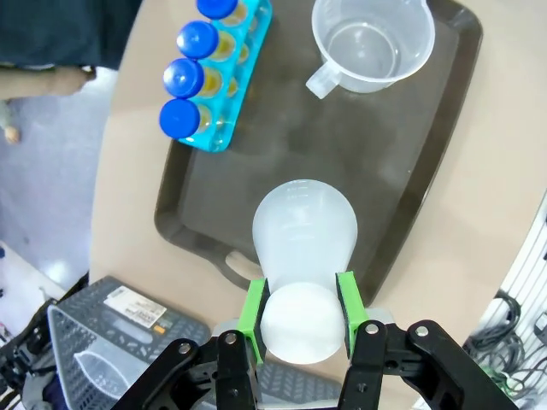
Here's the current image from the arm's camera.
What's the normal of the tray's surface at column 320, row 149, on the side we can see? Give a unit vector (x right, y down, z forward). x=-0.18, y=0.25, z=-0.95
